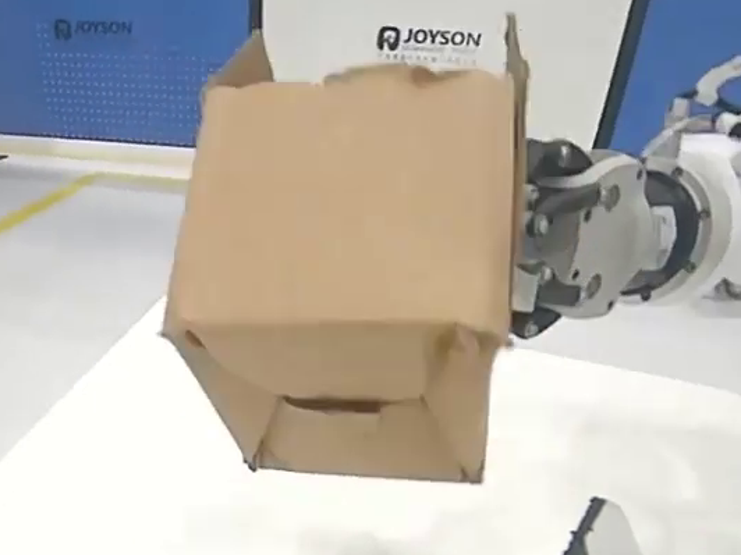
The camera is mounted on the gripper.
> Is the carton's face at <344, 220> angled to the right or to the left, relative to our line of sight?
left
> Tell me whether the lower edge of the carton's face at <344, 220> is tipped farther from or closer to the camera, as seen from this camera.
closer
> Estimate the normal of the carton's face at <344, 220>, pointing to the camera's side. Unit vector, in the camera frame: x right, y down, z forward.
x=-0.07, y=-0.56, z=-0.83
